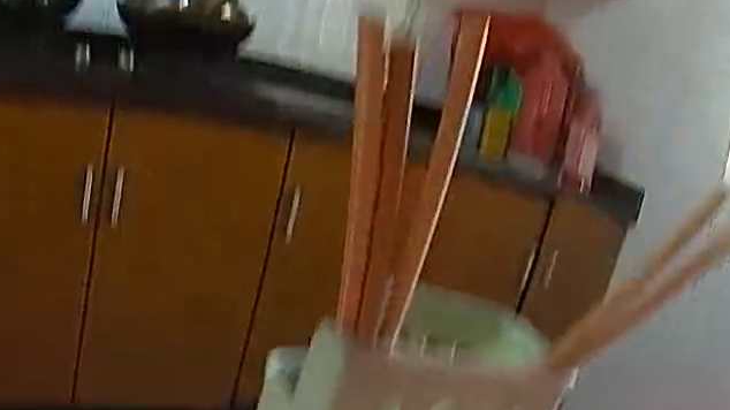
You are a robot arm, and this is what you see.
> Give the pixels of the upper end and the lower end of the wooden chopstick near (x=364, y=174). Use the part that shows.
(x=371, y=18) and (x=347, y=331)
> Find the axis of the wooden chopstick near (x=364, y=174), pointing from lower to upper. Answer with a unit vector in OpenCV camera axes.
[0.10, -0.79, -0.61]
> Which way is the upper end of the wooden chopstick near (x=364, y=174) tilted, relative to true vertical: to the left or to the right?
left
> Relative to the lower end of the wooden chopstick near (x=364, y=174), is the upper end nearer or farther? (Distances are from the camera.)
nearer
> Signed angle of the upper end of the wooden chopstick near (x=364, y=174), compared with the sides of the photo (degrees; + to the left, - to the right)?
-5
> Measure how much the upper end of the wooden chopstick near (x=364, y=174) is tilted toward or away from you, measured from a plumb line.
29° toward
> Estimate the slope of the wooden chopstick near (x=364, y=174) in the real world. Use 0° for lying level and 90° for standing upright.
60°
